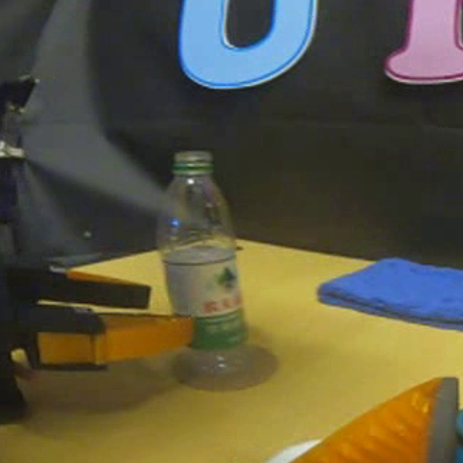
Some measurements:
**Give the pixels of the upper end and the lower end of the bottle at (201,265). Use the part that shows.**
(187,151) and (230,376)

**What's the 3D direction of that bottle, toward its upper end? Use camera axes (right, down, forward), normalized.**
(-0.13, -0.98, -0.14)

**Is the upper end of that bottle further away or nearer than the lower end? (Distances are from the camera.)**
nearer

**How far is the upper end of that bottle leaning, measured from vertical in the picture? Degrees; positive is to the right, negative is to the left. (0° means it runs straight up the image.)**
-11

